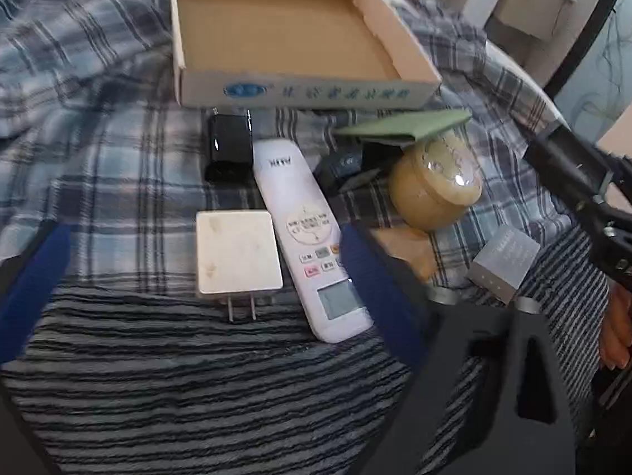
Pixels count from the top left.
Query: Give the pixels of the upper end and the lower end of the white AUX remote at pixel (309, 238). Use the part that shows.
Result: (272, 135) and (341, 340)
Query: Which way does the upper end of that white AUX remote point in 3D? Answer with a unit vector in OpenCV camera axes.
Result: [-0.32, -0.88, 0.35]
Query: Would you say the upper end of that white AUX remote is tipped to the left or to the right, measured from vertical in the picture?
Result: Left.
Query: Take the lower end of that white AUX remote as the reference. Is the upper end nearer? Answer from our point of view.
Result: No.
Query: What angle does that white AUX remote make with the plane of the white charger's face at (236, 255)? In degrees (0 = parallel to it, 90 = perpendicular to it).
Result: 5°.
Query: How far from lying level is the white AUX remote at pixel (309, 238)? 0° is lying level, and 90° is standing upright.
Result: 3°.
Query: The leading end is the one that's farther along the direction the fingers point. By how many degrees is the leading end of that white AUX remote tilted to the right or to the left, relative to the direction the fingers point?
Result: Left by 10°.
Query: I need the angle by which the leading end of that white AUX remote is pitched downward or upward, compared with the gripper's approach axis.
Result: Up by 30°.
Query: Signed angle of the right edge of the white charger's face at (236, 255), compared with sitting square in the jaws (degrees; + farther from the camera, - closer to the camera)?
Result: 5
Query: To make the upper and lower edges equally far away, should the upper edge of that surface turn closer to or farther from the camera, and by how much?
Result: Turn it closer to the camera by 19°.
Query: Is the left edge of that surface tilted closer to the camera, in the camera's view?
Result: Yes.
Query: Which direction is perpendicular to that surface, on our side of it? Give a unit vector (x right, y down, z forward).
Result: [0.37, -0.38, -0.85]
